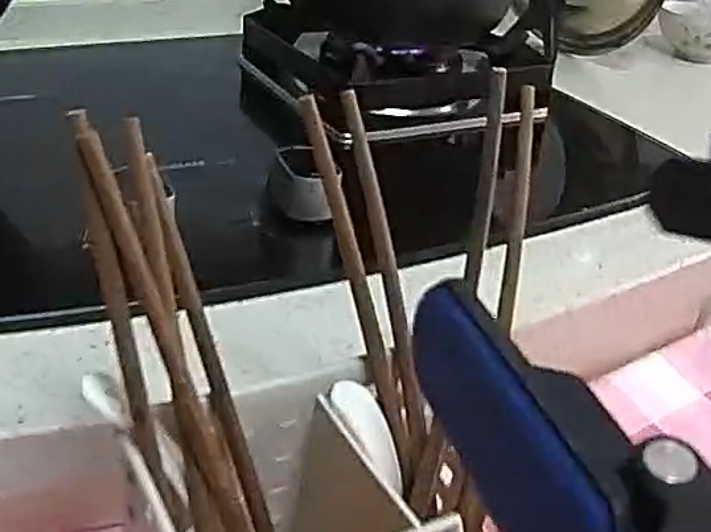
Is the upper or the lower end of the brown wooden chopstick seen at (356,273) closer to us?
upper

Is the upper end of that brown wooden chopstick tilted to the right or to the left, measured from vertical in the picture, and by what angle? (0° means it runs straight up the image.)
15° left

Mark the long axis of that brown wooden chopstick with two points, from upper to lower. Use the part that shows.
(304,95) and (400,453)

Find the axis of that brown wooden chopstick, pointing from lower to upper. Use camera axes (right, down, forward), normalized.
[-0.25, -0.86, -0.44]

